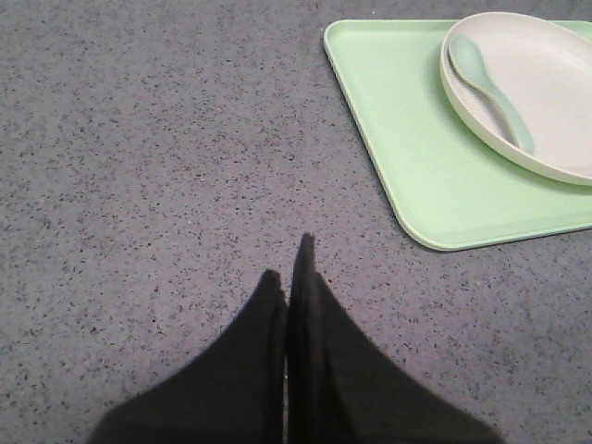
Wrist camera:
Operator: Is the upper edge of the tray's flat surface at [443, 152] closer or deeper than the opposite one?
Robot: deeper
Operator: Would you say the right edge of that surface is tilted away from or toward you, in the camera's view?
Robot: away
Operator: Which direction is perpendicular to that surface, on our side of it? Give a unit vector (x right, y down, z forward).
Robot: [0.17, -0.52, -0.84]
